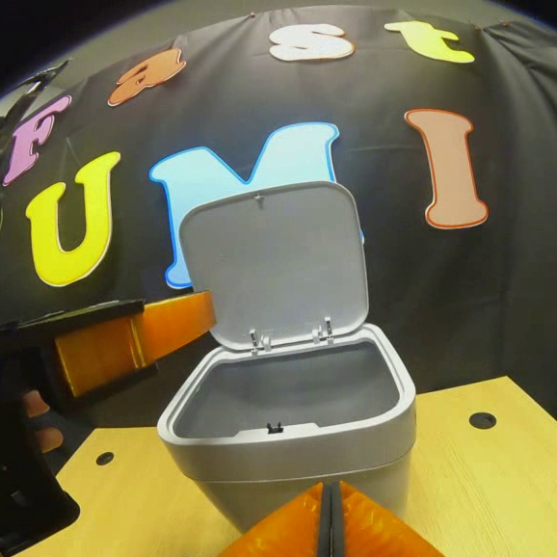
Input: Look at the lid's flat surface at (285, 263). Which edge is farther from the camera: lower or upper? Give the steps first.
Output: Normal (right, down, forward): [-0.06, 0.27, -0.96]
Result: The lower edge
